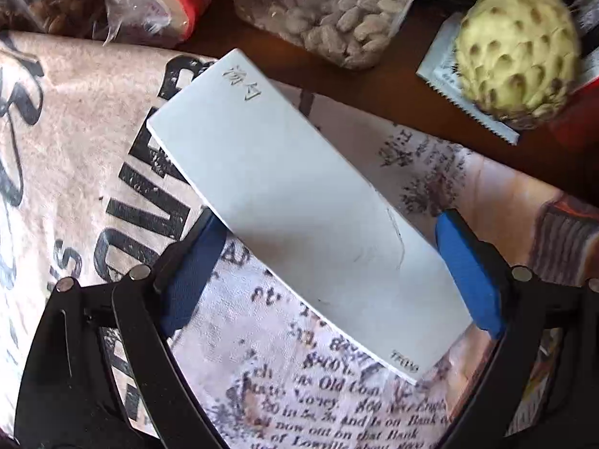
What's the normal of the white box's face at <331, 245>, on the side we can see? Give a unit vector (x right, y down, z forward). x=0.10, y=-0.03, z=-0.99
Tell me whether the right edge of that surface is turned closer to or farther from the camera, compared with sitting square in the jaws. Farther from the camera
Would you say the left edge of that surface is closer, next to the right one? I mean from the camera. Yes
